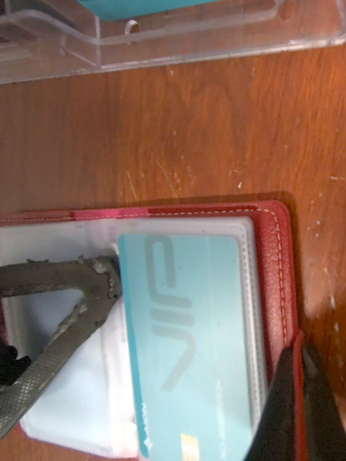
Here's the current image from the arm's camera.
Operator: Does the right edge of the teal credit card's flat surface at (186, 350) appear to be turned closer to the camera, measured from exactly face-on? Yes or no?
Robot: yes
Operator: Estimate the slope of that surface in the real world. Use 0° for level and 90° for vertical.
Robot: 1°
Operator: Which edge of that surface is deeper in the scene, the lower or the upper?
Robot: the lower edge
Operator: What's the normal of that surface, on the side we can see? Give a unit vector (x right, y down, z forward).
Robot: x=-0.67, y=0.16, z=-0.73
